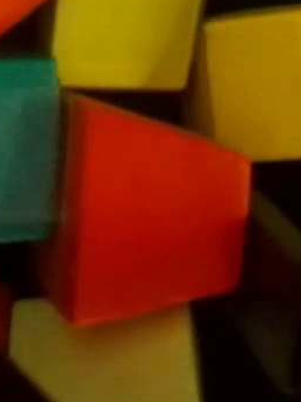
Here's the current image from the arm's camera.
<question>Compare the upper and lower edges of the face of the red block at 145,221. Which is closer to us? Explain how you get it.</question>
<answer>Normal (right, down, forward): x=0.32, y=0.26, z=-0.91
Result: Upper.</answer>
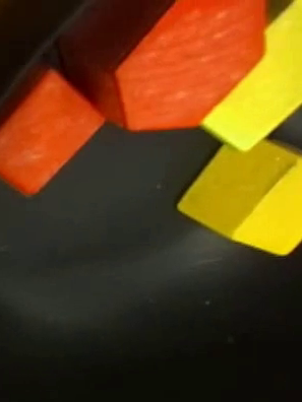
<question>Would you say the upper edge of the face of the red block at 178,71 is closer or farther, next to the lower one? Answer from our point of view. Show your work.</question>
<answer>Normal (right, down, forward): x=0.47, y=0.55, z=-0.69
Result: Closer.</answer>
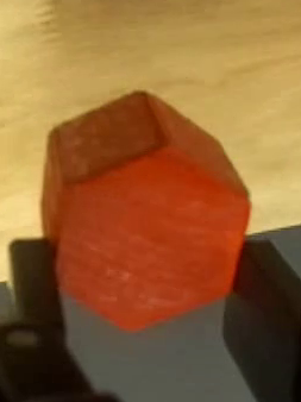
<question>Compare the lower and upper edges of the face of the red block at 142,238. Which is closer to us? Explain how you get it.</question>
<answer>Normal (right, down, forward): x=0.13, y=0.48, z=-0.87
Result: Upper.</answer>
